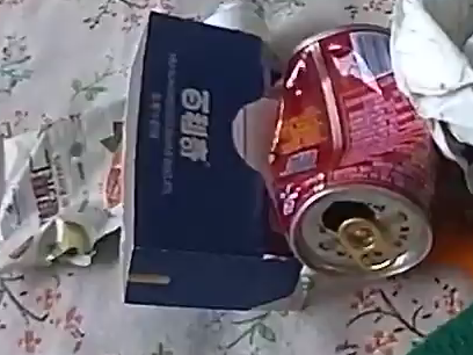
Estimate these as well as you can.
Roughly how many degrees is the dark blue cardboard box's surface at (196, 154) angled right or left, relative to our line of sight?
right by 21 deg

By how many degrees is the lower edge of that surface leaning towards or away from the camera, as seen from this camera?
towards by 24 deg

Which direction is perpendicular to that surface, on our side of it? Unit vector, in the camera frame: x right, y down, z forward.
[0.38, -0.36, -0.85]

